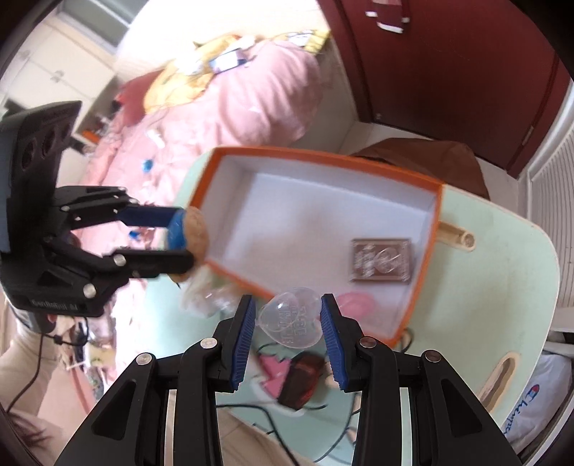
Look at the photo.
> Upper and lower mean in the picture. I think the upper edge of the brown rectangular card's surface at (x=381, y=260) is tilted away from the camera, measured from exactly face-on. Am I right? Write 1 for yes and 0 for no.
1
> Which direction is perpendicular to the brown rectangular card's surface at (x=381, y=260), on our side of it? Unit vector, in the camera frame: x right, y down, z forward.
x=-0.39, y=-0.26, z=-0.88
